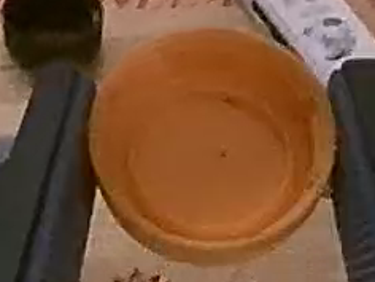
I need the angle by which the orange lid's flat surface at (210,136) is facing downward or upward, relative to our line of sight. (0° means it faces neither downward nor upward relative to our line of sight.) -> Up by 12 deg.
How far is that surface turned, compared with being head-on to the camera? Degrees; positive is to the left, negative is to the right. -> -6
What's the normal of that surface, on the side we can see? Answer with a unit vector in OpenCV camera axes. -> x=0.08, y=-0.20, z=-0.98
